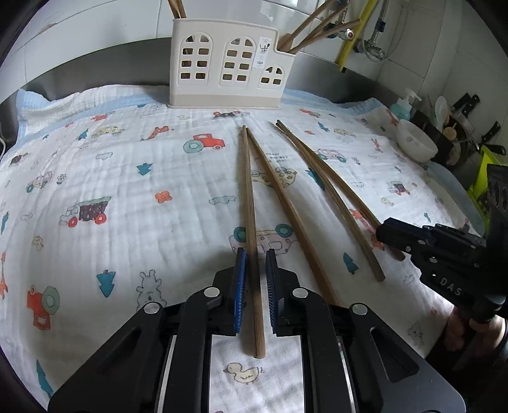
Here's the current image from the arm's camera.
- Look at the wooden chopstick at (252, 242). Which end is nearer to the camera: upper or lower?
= The lower end
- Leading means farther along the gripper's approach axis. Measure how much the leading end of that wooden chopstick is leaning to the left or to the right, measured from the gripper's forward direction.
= To the left by 5 degrees
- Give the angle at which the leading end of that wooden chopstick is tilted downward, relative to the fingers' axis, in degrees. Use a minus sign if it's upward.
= -36
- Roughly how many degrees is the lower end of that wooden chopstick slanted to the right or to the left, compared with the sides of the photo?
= To the right by 4 degrees
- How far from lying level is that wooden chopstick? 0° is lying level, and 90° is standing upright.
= 1 degree
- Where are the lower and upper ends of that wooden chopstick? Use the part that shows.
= (260, 358) and (244, 125)
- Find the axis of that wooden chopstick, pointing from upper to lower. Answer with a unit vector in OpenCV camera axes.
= [0.06, 0.78, -0.62]
